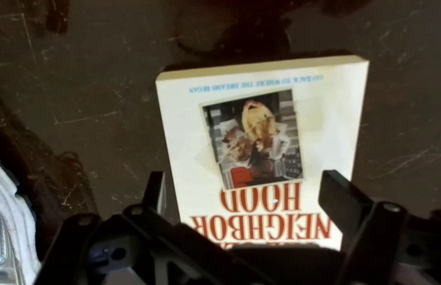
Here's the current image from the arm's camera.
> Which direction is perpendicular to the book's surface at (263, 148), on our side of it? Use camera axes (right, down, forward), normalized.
(-0.01, 0.45, -0.89)
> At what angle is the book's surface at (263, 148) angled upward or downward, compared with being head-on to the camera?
28 deg down.
